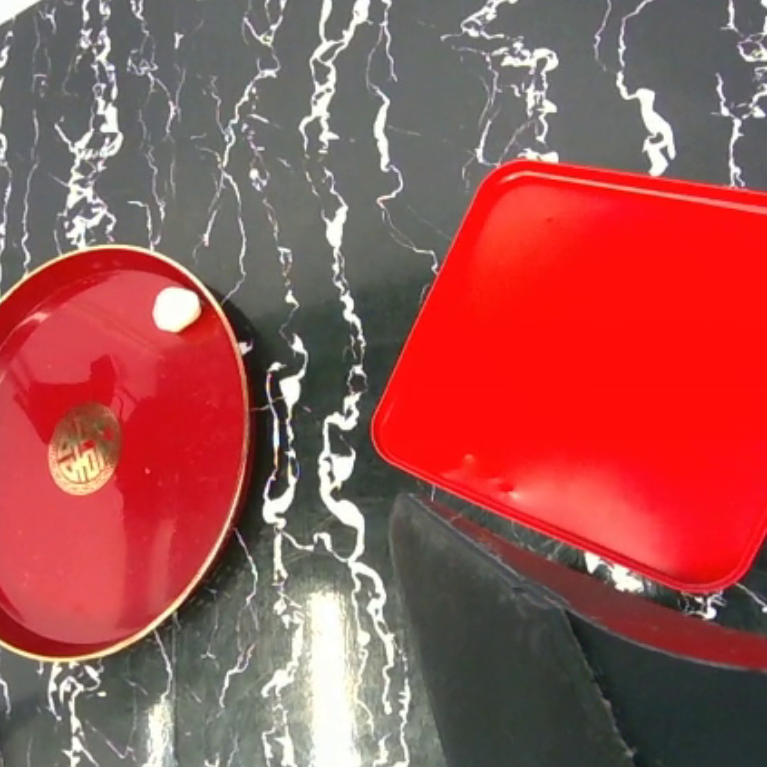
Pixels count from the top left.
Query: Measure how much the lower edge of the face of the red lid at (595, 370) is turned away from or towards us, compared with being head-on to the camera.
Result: 16° towards.
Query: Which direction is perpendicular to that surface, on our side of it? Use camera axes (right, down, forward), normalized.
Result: [-0.30, -0.25, -0.92]
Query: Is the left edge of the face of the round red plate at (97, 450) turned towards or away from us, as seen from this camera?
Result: Away.
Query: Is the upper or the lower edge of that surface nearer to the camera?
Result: Lower.
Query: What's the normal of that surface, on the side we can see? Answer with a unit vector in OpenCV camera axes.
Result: [-0.31, -0.25, -0.92]
